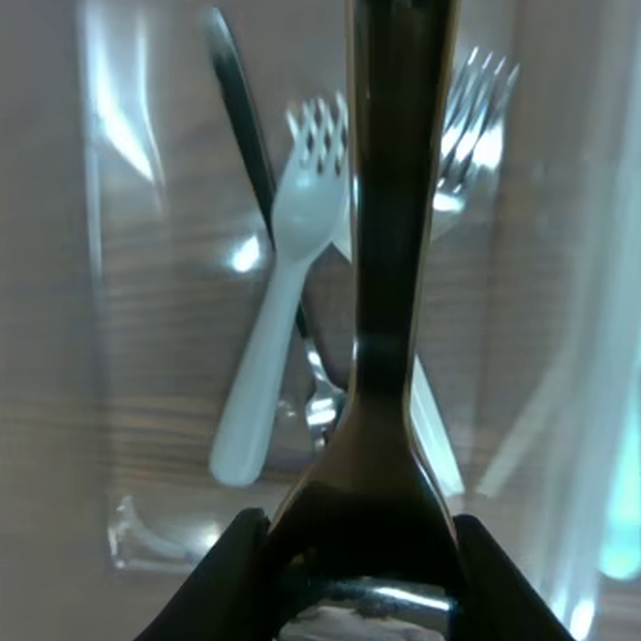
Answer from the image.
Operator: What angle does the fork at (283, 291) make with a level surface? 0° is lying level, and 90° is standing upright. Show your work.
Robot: Ends: lower (229, 485); upper (338, 96)
Axis, upper to lower (right, down, forward): (-0.27, 0.92, 0.27)
Up: (-0.11, 0.24, -0.96)
Result: 0°
